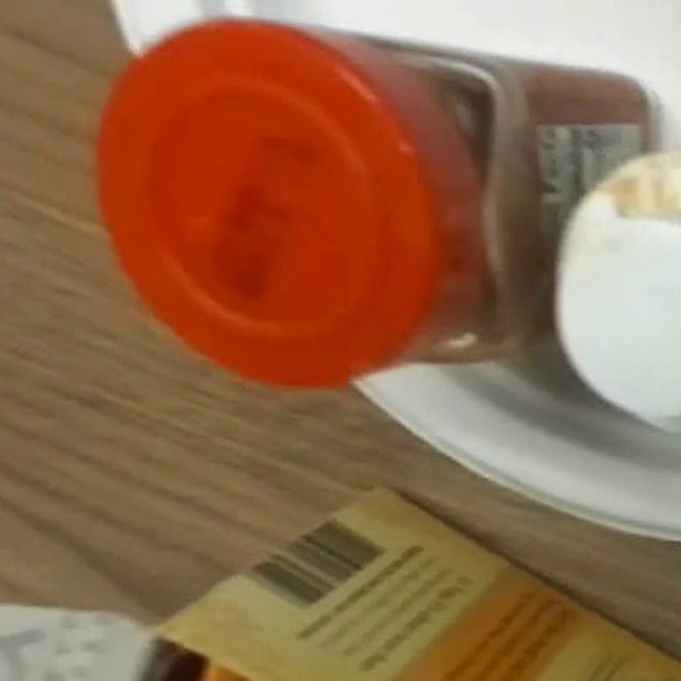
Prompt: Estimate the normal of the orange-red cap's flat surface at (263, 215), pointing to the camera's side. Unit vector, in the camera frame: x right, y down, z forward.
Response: x=-0.47, y=0.19, z=-0.86

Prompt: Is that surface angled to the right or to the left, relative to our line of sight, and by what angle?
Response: left by 31 degrees

